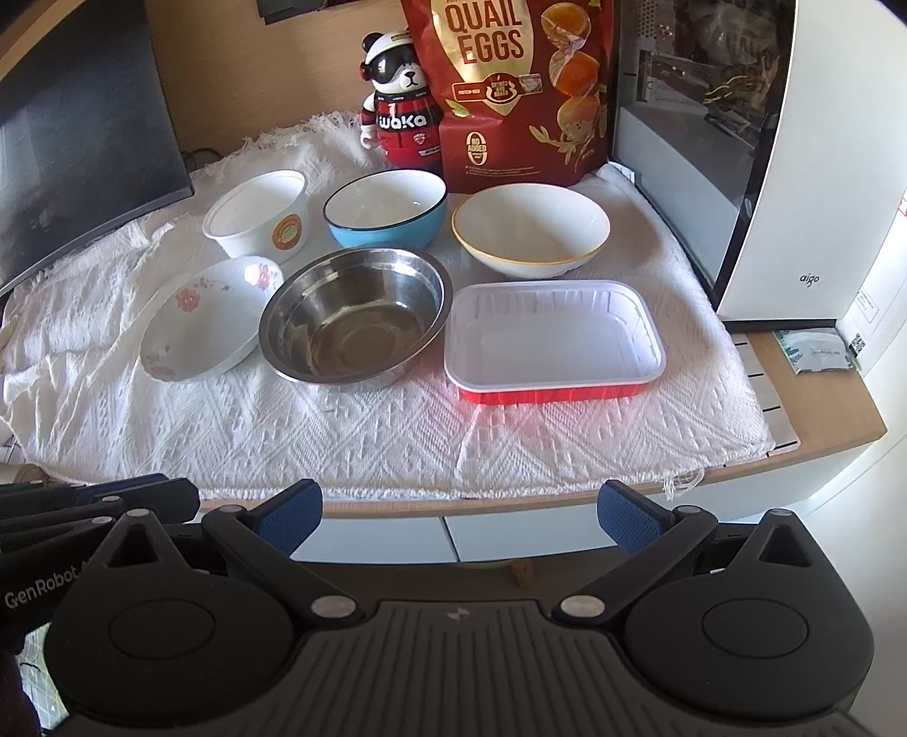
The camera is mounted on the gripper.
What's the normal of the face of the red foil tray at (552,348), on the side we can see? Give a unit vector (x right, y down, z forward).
(-0.09, -0.59, -0.81)
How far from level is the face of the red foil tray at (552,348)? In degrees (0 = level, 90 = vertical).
1°
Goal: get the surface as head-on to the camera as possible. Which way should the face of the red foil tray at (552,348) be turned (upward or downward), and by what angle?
turn it down by 39°
